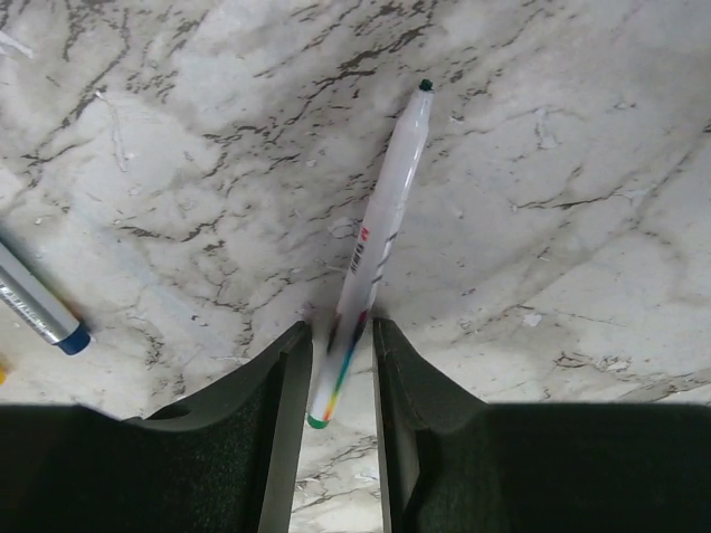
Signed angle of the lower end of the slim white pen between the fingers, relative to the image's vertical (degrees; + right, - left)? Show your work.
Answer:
Ends: lower (315, 427); upper (426, 80)
Result: -18
